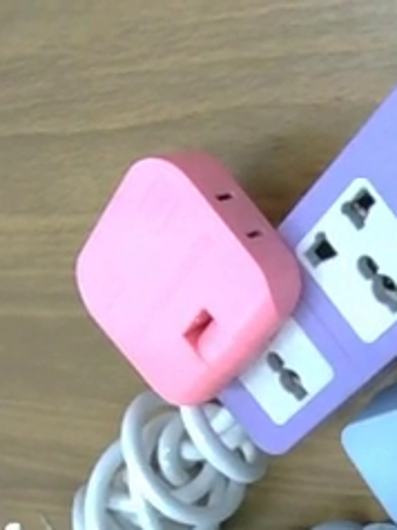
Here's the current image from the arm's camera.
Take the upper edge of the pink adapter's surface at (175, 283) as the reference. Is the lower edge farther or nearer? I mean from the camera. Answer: Farther.
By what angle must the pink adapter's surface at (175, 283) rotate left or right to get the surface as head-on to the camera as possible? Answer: Turn it 42 deg right.
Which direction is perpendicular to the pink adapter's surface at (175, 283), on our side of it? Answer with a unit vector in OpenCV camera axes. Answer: [-0.62, 0.28, -0.73]
